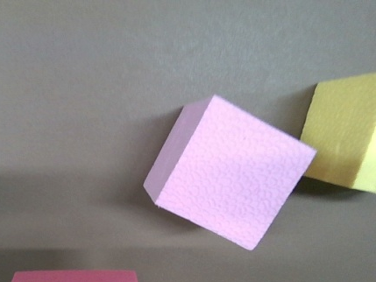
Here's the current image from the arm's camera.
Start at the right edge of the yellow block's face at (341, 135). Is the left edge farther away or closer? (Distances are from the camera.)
farther away
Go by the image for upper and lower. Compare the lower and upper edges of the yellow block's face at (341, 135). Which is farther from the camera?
upper
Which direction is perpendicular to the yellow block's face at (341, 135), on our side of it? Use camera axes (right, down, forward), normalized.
[-0.94, -0.21, -0.27]
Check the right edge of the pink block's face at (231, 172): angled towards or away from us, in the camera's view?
away
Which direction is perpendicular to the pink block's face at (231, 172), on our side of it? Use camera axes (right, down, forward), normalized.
[0.23, 0.04, -0.97]
